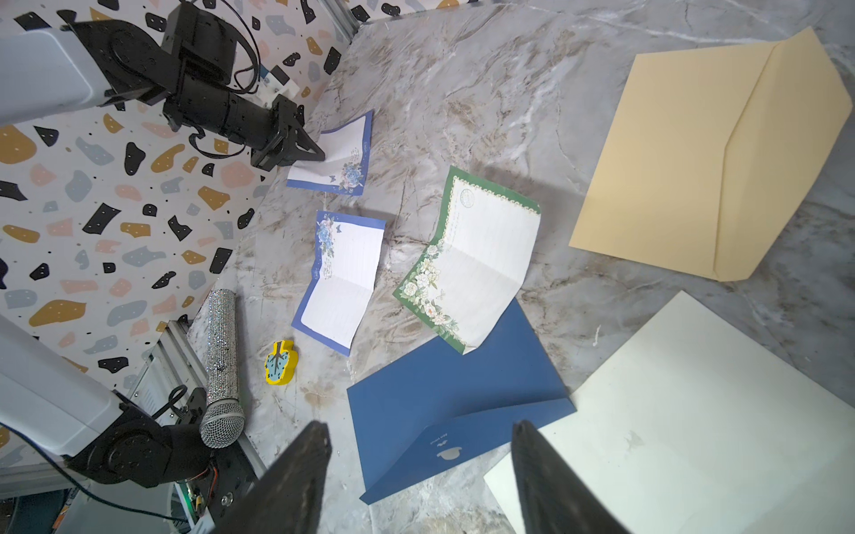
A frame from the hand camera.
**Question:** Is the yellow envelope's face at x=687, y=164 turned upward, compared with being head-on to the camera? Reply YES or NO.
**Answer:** YES

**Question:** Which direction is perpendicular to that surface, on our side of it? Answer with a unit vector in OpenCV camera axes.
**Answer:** x=-0.47, y=-0.36, z=-0.81

